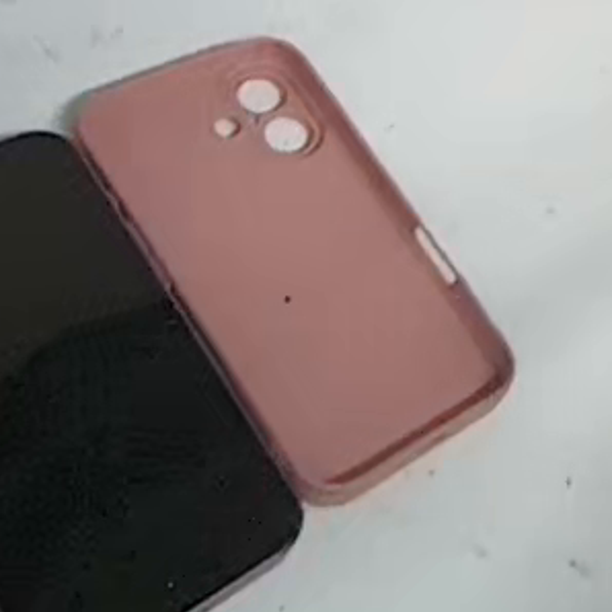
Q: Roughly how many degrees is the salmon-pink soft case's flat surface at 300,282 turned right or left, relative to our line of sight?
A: Right by 14°
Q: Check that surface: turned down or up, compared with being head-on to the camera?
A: Up
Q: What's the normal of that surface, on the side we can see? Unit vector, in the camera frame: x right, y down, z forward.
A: x=0.20, y=-0.53, z=-0.82
